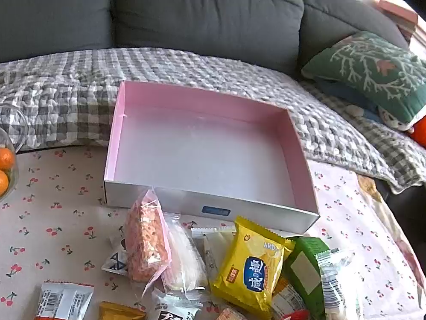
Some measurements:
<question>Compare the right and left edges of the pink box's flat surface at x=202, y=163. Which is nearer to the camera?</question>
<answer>the left edge</answer>
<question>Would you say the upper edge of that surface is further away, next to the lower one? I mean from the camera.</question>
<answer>yes</answer>
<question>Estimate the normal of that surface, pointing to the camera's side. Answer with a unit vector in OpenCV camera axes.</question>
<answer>(0.23, -0.71, -0.66)</answer>
